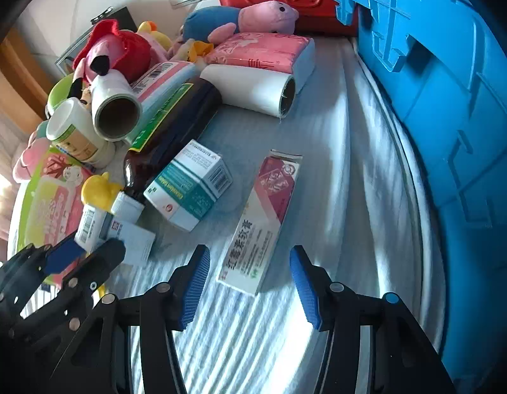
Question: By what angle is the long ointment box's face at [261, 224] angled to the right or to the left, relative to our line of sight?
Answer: 6 deg to the left

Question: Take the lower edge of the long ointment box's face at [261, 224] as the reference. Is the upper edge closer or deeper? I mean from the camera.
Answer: Deeper

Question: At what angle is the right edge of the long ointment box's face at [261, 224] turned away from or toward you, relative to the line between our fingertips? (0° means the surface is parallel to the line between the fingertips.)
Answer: 10 deg toward me

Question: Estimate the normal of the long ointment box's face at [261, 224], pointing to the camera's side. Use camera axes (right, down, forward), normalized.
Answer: [-0.15, -0.39, -0.91]

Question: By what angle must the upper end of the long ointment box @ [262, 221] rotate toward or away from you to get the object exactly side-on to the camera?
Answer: Turn it 15 deg toward me

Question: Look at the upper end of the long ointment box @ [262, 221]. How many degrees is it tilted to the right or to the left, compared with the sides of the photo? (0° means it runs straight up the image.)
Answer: 20 deg to the right

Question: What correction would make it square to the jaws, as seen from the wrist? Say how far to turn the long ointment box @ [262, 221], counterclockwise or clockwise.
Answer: Turn it 23 deg counterclockwise

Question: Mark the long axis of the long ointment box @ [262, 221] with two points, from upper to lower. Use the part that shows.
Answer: [286, 151] and [236, 291]

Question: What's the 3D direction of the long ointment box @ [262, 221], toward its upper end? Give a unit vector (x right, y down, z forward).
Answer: [0.33, -0.89, 0.32]

